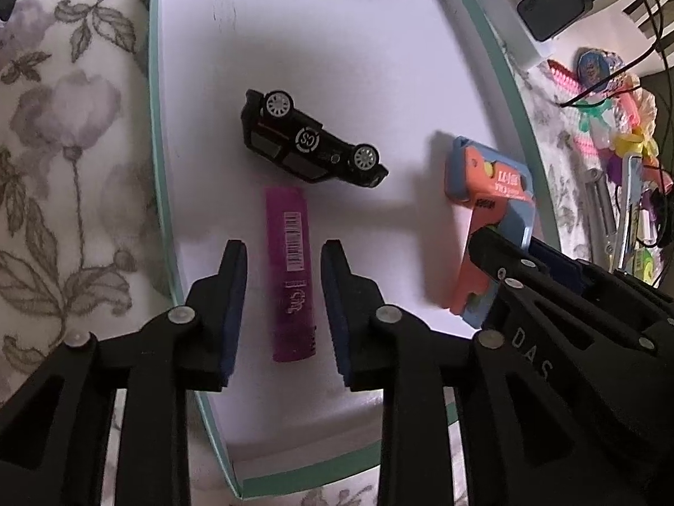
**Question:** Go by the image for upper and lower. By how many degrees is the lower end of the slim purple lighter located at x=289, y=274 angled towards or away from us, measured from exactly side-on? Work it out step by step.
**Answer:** Ends: lower x=294, y=361; upper x=284, y=187
Axis, upper to lower (right, down, forward): x=0.07, y=1.00, z=0.01
Result: 4° away from us

